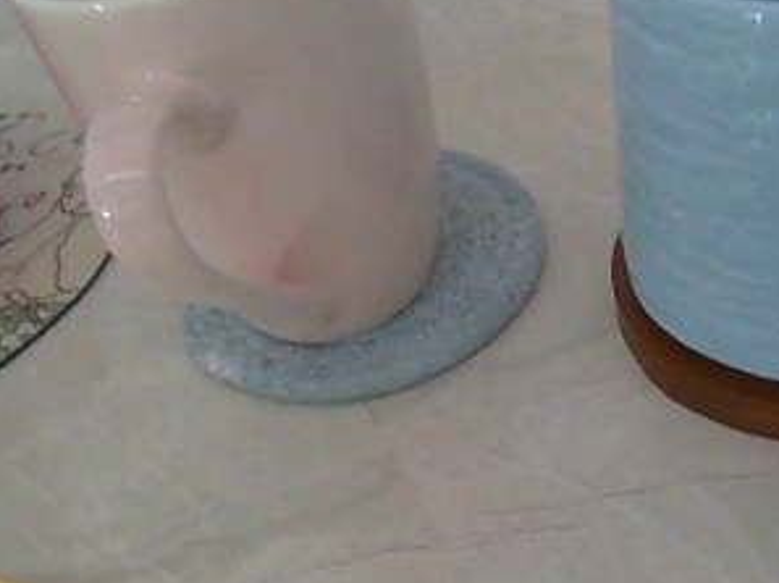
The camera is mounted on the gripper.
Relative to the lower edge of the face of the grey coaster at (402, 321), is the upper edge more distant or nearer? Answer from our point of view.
More distant

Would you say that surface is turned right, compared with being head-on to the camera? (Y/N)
N

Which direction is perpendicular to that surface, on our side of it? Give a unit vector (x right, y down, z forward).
[-0.27, -0.74, -0.62]

